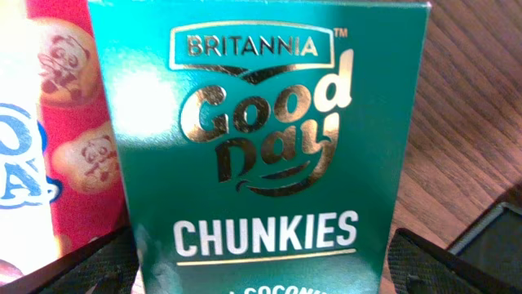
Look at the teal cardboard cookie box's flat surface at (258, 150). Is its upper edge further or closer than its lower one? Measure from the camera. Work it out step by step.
Normal (right, down, forward): x=0.09, y=0.30, z=-0.95
Result: closer
